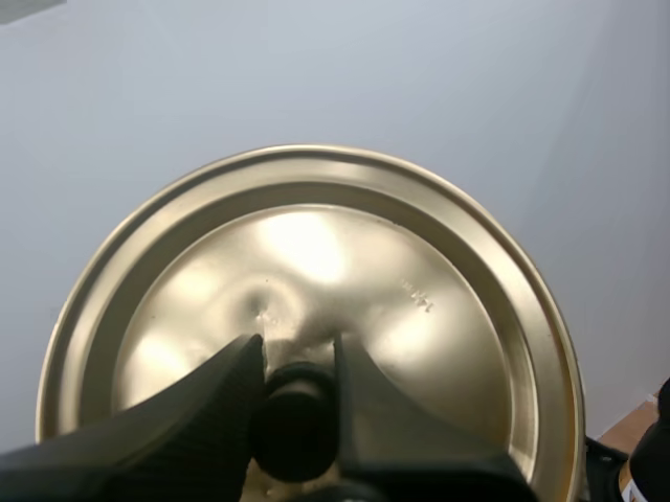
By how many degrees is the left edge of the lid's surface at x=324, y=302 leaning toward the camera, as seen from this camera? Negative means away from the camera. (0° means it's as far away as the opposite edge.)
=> -4
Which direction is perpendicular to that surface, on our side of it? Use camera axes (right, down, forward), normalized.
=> x=-0.05, y=-0.10, z=-0.99
